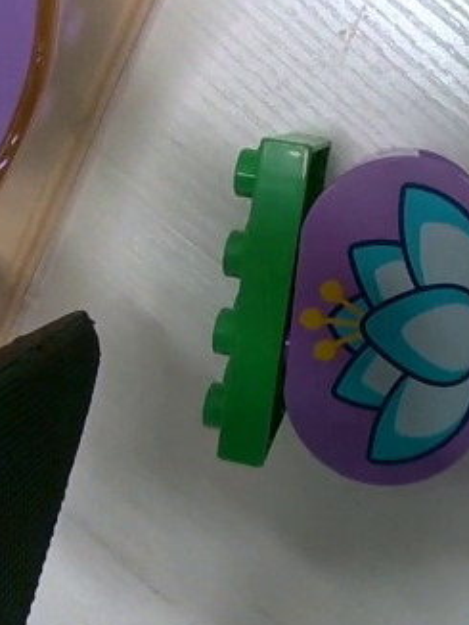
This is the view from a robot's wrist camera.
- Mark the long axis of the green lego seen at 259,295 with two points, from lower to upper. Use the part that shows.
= 237,463 and 282,131
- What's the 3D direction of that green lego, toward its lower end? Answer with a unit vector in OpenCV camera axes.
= x=-0.12, y=0.95, z=0.27
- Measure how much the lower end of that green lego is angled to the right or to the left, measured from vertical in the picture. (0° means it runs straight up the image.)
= to the left by 8 degrees
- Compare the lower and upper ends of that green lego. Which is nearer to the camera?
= the upper end
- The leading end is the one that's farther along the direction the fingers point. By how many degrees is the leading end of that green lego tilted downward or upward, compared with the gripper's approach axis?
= upward by 49 degrees
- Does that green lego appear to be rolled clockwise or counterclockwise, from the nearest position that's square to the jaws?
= clockwise
